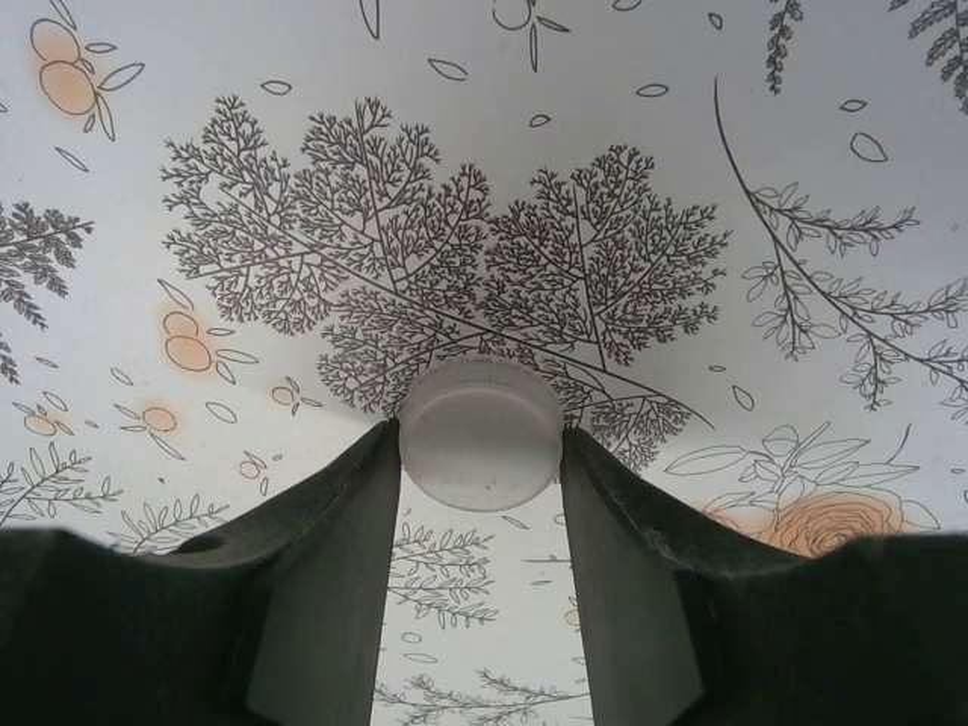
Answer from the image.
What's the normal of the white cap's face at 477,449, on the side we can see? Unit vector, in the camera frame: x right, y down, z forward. [-0.01, 0.40, -0.92]
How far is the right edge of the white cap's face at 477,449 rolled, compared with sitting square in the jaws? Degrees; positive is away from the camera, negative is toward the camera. 0
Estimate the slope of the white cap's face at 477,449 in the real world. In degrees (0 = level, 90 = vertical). 7 deg
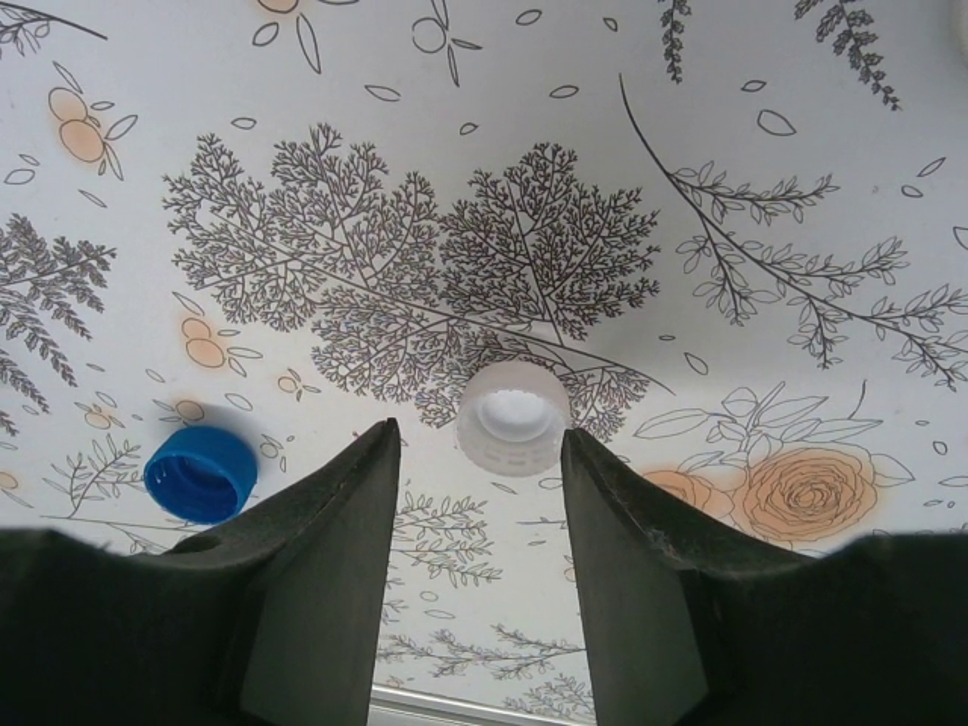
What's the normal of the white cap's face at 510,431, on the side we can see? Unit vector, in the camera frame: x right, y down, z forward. [-0.16, 0.39, -0.91]
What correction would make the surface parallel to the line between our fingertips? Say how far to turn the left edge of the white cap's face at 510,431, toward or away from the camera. turn it 9 deg toward the camera
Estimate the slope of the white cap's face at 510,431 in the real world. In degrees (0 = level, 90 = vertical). 10 deg
